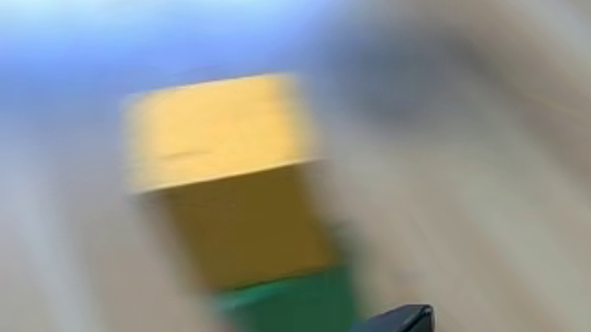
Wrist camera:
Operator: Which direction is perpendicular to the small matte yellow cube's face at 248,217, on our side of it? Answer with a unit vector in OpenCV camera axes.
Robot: [0.13, 0.57, -0.81]
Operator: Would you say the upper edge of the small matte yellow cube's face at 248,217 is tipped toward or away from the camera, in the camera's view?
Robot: Toward the camera.
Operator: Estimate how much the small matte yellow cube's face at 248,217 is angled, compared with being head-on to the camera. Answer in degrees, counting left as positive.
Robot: -7
